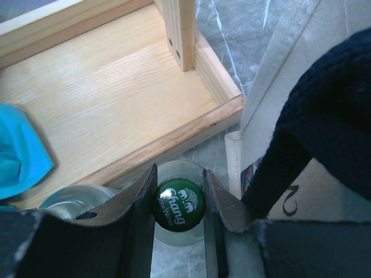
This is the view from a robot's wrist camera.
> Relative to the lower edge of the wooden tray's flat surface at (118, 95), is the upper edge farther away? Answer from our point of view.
yes
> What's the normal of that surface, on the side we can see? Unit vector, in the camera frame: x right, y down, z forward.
x=-0.01, y=-0.26, z=-0.96
